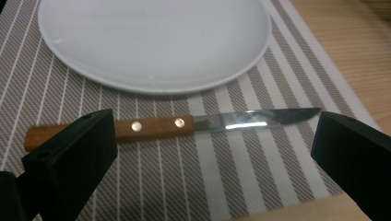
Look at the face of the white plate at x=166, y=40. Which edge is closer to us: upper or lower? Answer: lower
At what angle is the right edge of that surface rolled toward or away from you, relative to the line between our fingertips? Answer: away by 7 degrees
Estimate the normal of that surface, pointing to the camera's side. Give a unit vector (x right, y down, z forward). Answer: (0.12, -0.51, -0.85)
